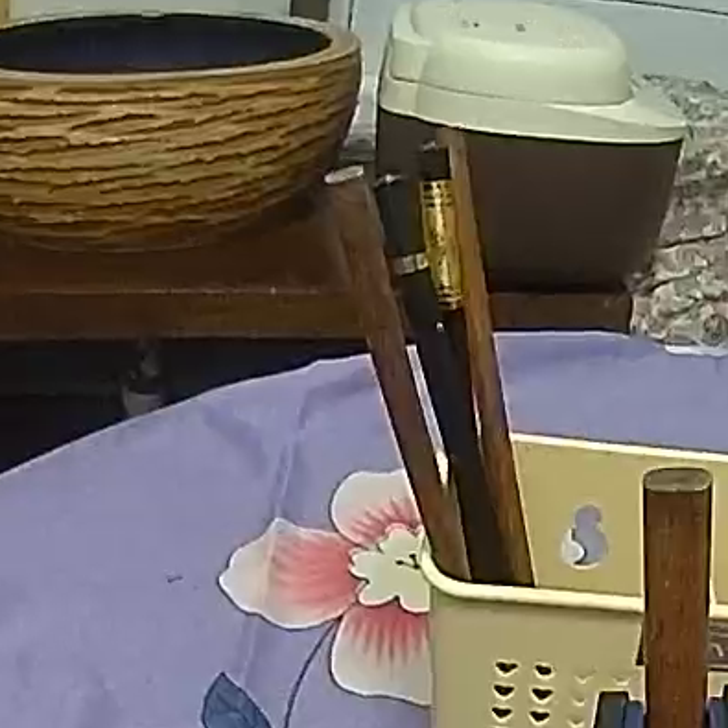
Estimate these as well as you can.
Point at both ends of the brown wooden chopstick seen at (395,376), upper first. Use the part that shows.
(338,170) and (458,581)

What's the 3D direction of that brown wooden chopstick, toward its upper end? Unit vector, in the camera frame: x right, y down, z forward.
[-0.27, -0.87, -0.42]

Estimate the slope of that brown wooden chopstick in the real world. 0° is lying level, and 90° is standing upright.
72°

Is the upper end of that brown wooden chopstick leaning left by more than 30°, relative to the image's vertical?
No

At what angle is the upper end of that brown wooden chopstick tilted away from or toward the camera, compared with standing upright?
1° toward

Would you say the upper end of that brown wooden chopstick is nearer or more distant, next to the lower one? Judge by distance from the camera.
Nearer

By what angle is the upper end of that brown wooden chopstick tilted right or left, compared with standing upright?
18° left

